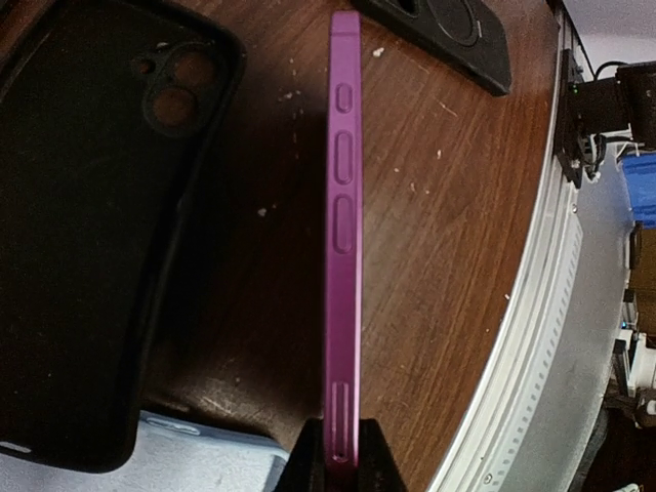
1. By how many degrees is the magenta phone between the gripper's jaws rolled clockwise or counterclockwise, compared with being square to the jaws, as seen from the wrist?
0 deg
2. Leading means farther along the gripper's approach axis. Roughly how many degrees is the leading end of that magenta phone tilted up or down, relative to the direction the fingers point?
63 deg up
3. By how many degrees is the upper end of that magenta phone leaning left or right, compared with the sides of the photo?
0 deg
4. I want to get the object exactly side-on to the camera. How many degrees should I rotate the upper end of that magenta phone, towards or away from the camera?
Turn it 7 deg towards the camera
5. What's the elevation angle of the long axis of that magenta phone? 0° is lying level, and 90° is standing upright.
4 deg
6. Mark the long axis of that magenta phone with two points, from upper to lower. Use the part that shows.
<345, 11> and <341, 489>
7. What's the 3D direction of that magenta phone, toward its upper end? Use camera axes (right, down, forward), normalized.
x=0.01, y=-1.00, z=0.08
